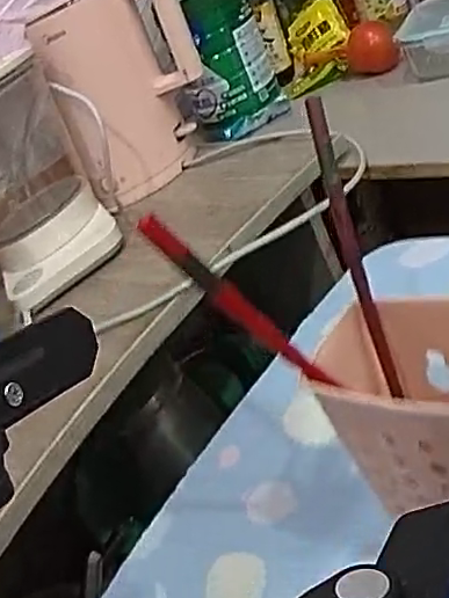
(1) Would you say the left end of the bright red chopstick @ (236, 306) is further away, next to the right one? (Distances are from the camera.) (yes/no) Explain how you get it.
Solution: Ends: left (141, 217); right (336, 391)
Axis, right to left (right, down, forward): [-0.67, -0.56, -0.49]
Result: No
